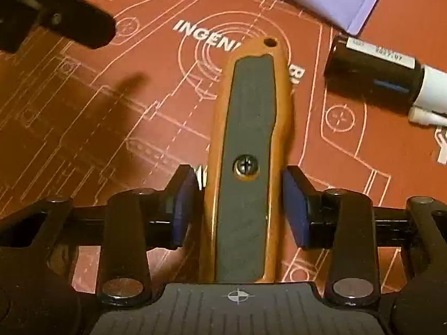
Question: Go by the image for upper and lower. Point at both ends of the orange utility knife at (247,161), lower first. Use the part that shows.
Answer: (235,285) and (259,36)

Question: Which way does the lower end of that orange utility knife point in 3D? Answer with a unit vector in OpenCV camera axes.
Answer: [-0.12, 0.92, -0.37]

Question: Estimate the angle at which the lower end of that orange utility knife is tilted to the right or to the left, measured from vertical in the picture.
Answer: To the left by 6°.

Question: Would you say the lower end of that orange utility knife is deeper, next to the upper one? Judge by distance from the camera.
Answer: No.

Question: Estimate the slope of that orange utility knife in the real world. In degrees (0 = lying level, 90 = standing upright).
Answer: 2°.

